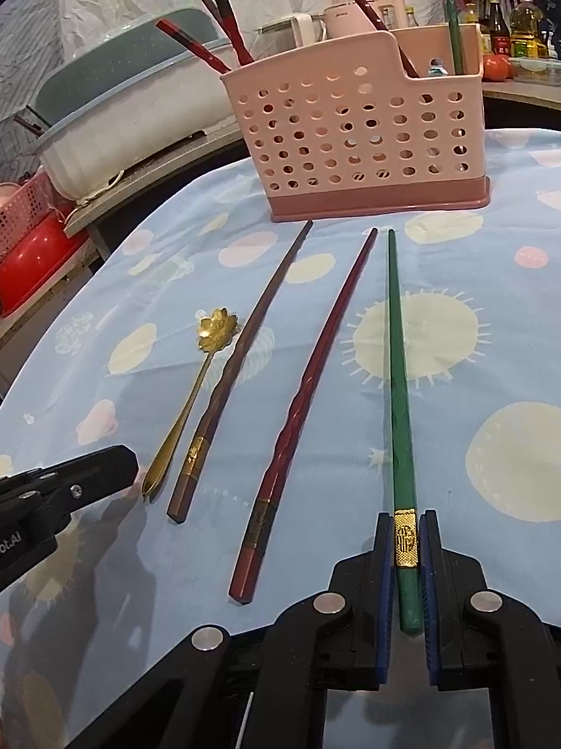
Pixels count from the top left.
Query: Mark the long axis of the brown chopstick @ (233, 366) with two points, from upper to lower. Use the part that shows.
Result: (311, 220) and (174, 521)
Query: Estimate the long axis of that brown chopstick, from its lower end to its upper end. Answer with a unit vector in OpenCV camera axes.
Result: [0.27, -0.75, 0.60]
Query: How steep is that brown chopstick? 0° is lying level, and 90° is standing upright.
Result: 1 degree.
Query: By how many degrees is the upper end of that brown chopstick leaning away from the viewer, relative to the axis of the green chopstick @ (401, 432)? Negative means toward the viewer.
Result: -8
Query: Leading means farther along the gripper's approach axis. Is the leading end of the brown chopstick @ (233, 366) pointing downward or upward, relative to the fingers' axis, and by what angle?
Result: Up by 42 degrees.
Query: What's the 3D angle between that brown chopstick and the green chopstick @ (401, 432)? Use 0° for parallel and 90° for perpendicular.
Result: 9 degrees.
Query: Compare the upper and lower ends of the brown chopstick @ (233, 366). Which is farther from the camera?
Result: Upper.
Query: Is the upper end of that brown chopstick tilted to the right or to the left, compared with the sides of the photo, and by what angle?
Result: Right by 24 degrees.
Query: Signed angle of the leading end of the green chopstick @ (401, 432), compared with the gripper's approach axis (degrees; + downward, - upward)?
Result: -37
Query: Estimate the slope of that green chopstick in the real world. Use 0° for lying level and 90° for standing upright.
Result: 4 degrees.
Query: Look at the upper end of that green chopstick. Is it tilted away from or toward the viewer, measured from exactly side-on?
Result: Away.
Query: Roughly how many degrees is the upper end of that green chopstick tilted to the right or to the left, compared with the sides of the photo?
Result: Left by 3 degrees.
